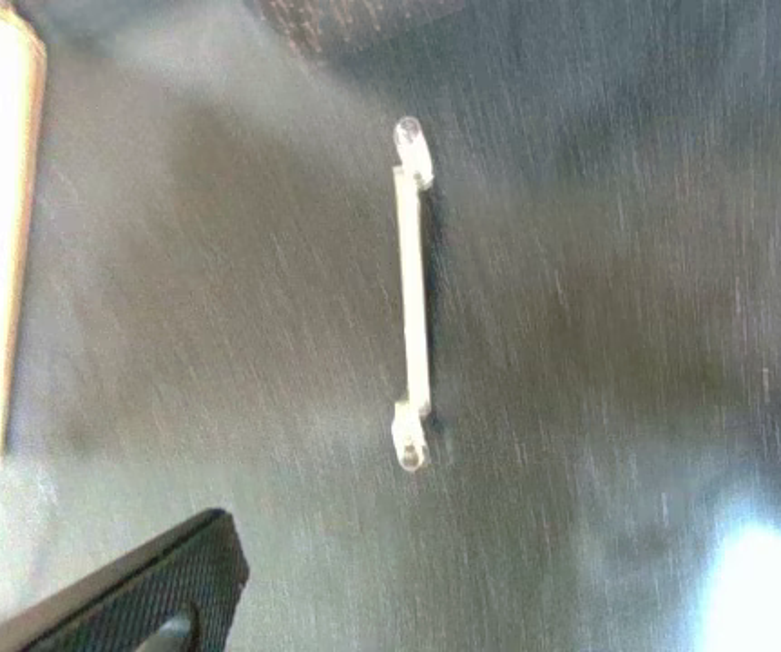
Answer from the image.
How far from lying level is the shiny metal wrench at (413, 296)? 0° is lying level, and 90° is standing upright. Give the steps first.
Ends: lower (417, 470); upper (410, 116)
Axis, upper to lower (right, down, forward): (0.01, 0.98, -0.22)
Up: (-0.60, -0.16, -0.78)
Result: 0 degrees
